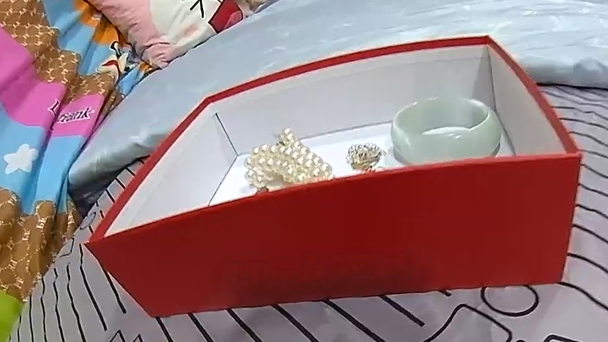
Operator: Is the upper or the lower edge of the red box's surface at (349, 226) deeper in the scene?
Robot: Lower.
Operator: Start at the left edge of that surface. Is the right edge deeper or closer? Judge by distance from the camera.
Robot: Closer.
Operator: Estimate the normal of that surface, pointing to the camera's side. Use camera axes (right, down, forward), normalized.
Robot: x=-0.18, y=0.56, z=-0.81
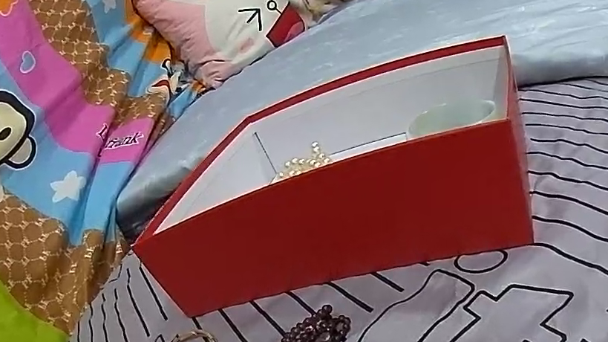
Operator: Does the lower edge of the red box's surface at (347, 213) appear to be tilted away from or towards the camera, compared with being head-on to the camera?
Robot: Away.
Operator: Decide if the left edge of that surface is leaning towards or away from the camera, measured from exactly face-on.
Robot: Away.
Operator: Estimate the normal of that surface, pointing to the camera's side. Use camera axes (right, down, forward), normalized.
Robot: x=-0.30, y=0.51, z=-0.81
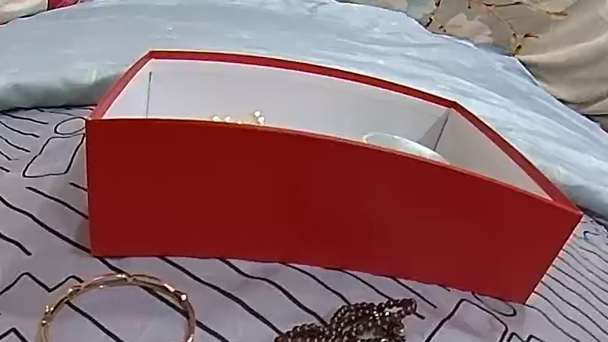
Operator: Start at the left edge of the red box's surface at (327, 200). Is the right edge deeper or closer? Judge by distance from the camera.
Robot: Deeper.
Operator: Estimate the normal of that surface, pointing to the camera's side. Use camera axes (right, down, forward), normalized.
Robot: x=0.12, y=0.44, z=-0.89
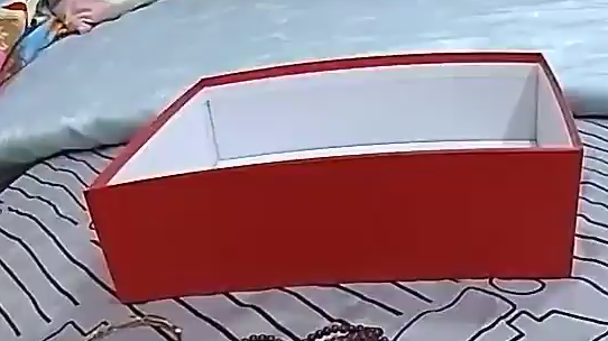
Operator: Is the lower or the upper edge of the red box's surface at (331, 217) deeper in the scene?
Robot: Lower.
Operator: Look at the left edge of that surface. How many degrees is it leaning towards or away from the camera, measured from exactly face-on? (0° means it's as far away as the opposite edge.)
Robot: 10 deg away.
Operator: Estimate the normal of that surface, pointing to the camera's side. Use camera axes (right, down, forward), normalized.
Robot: x=-0.18, y=0.41, z=-0.89
